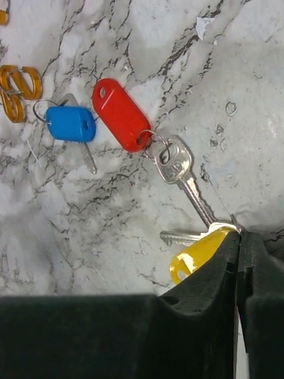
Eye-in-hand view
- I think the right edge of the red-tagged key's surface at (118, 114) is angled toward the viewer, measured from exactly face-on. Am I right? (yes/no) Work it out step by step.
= Normal (right, down, forward): (-0.71, 0.09, -0.69)
Result: yes
